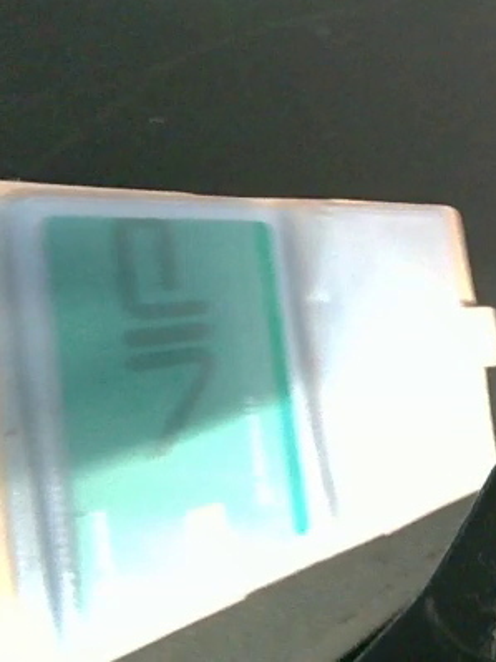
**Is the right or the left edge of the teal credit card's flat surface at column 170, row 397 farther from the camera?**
Right

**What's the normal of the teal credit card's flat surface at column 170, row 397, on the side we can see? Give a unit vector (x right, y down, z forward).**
x=0.48, y=-0.09, z=-0.87

